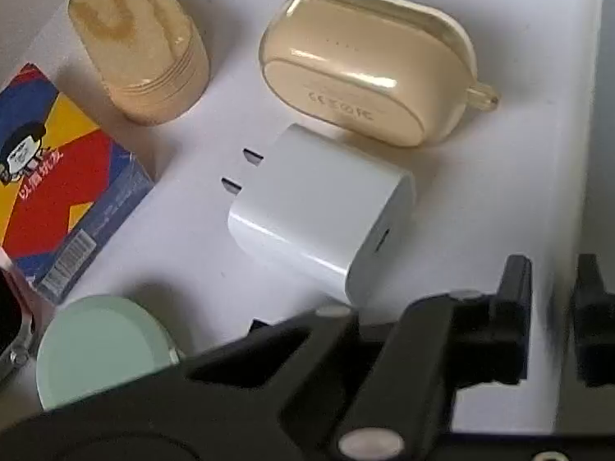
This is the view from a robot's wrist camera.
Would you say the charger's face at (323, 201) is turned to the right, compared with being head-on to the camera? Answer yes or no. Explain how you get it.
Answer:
Normal (right, down, forward): [-0.23, -0.43, -0.87]
Result: no
